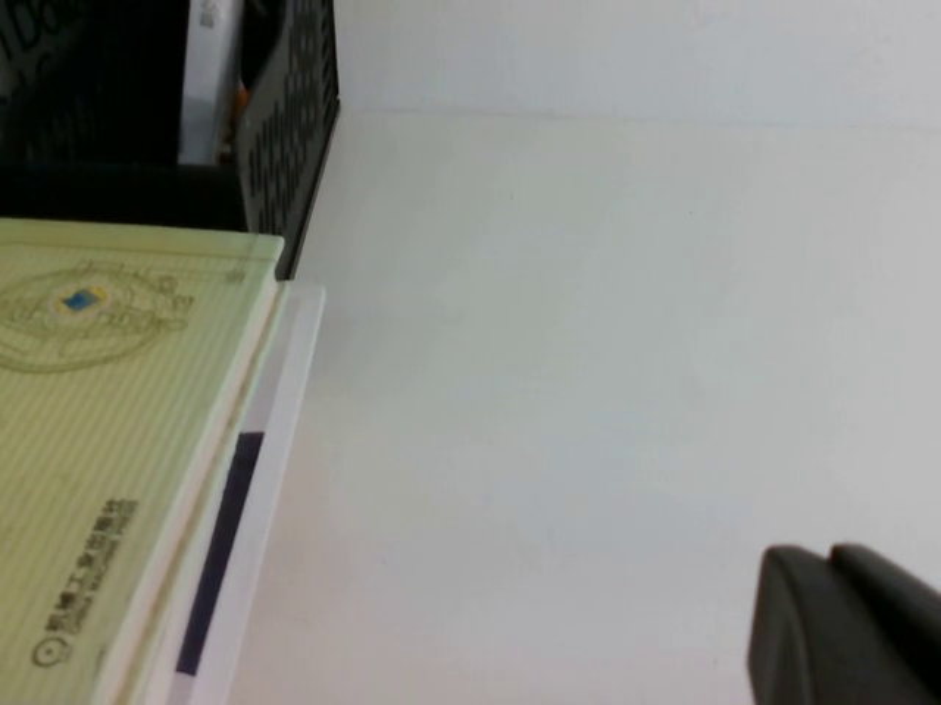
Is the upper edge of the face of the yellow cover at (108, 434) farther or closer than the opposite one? Farther.
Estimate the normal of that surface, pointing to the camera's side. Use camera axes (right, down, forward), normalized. x=0.08, y=-0.78, z=-0.62
